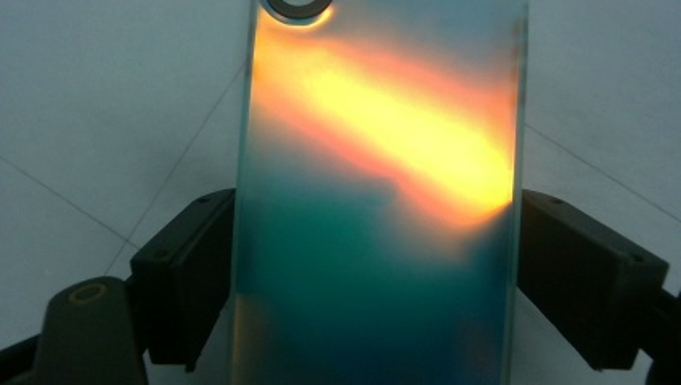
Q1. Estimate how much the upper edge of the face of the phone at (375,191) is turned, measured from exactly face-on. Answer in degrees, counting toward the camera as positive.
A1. -3

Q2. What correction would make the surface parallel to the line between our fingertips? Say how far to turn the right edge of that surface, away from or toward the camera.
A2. turn it away from the camera by 2 degrees

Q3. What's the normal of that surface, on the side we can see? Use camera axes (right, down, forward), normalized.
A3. [-0.02, -0.05, -1.00]

